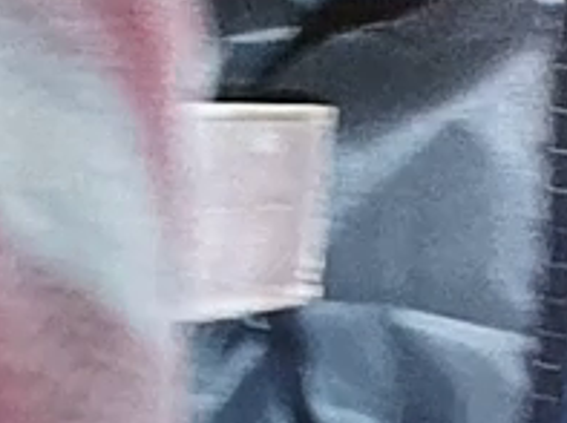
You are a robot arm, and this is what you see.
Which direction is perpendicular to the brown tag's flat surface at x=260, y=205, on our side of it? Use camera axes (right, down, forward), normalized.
[0.64, 0.22, -0.74]
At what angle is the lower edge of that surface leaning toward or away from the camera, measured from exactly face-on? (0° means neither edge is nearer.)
Away by 16°.
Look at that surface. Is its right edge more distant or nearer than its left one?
More distant.
